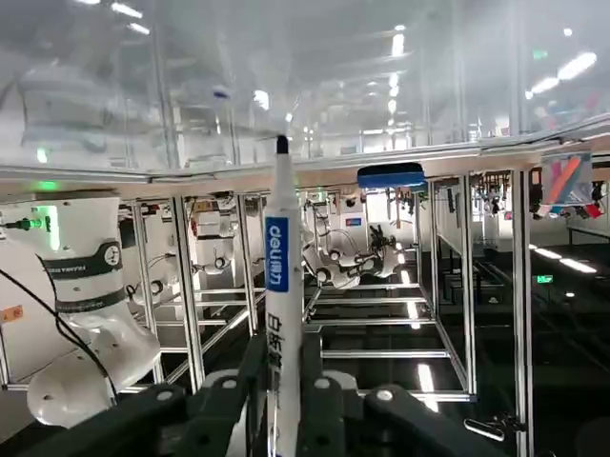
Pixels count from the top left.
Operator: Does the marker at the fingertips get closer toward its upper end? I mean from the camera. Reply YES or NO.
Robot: YES
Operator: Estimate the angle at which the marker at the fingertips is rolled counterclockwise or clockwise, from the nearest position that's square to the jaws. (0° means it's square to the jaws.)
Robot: clockwise by 1°
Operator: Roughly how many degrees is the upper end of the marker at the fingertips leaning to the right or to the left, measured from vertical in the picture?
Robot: 0°
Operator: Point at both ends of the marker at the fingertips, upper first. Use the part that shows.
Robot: (283,135) and (284,456)
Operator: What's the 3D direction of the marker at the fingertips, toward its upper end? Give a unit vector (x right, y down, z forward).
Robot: x=0.01, y=-0.99, z=-0.11
